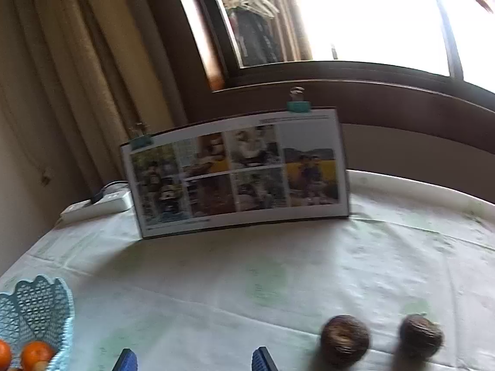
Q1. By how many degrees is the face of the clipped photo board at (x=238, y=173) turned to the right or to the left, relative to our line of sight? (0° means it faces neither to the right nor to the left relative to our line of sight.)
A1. 6° to the left

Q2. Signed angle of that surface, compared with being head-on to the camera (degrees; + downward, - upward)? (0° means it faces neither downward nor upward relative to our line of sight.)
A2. 2

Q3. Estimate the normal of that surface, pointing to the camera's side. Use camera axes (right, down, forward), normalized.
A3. [-0.07, 0.08, -0.99]

